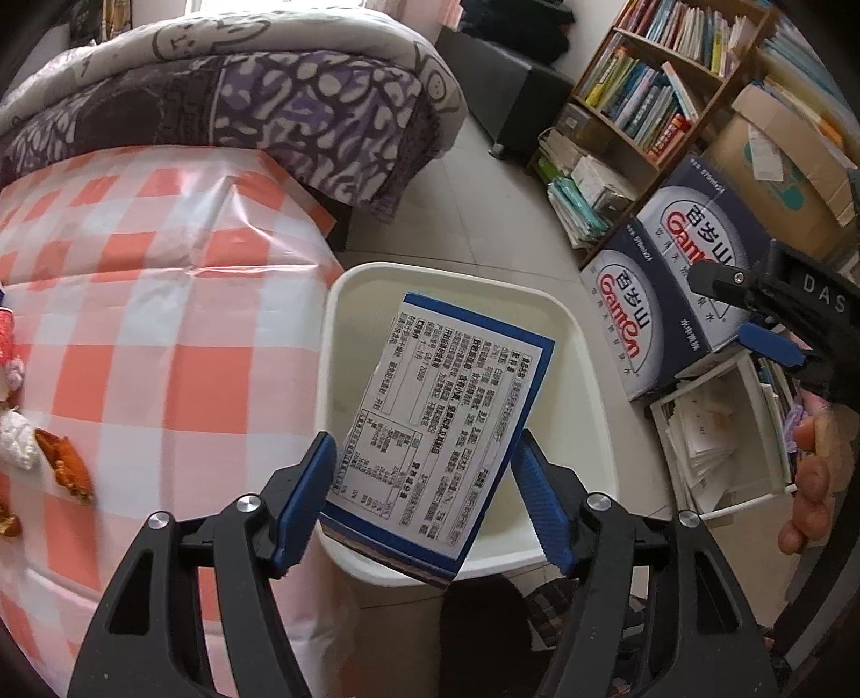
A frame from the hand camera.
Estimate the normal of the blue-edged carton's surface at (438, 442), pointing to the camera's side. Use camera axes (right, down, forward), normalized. (-0.20, -0.27, -0.94)
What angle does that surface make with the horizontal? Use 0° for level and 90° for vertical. 33°
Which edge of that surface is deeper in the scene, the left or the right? The left edge
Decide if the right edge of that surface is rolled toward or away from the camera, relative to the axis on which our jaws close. Toward the camera
